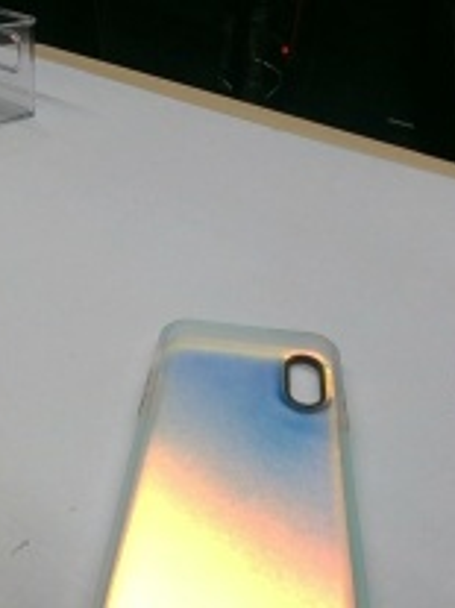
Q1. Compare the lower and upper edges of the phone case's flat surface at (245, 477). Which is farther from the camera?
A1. Upper

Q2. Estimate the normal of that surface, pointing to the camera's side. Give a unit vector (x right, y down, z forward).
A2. x=0.11, y=-0.81, z=-0.58

